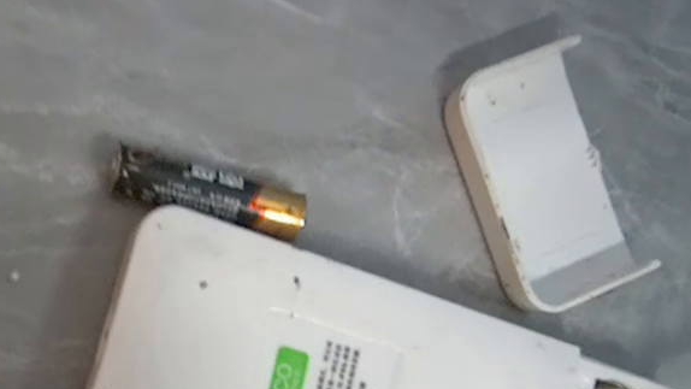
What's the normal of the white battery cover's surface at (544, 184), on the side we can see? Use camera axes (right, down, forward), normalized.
x=0.38, y=-0.15, z=-0.91

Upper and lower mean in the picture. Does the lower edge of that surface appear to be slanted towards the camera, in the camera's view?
yep

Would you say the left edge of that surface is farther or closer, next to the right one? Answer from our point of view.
closer

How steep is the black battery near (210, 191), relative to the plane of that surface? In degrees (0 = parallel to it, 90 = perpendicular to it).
3 degrees

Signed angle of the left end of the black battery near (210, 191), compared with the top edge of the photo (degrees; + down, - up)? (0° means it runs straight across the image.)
-15

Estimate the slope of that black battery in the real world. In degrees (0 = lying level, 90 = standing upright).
2 degrees

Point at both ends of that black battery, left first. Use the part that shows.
(112, 166) and (306, 217)

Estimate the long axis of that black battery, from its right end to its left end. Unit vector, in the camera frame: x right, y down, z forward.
x=-0.93, y=-0.24, z=-0.28

